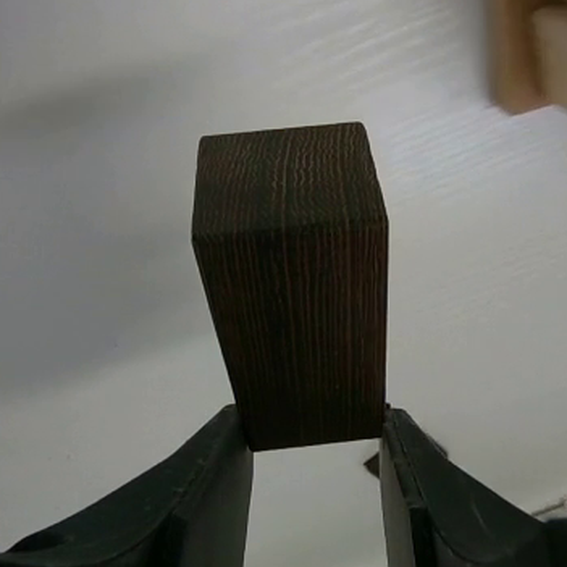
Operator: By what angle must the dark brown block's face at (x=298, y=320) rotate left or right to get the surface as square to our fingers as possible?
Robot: Turn it 3° left.
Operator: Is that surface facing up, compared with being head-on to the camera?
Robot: No.
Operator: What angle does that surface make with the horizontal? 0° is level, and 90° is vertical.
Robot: 16°.
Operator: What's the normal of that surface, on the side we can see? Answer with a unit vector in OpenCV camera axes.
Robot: (-0.01, 0.70, -0.72)
